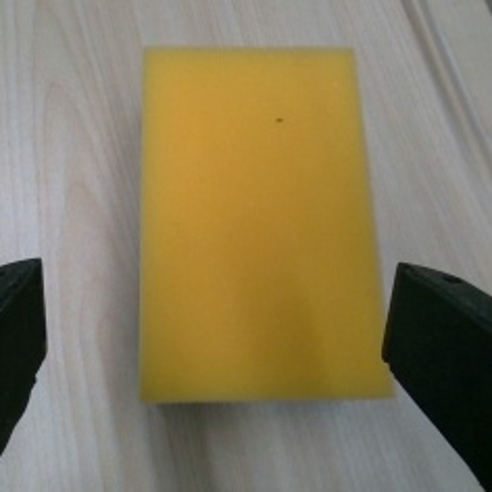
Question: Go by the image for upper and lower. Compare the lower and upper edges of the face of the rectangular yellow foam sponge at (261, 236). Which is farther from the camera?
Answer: The upper edge.

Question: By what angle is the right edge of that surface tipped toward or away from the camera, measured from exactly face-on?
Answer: 12° away from the camera.

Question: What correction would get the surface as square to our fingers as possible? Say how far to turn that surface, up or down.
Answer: Turn it 31° down.

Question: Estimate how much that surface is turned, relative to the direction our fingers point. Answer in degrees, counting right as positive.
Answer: 0

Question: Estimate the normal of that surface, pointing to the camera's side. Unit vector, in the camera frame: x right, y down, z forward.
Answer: (0.17, -0.24, -0.96)

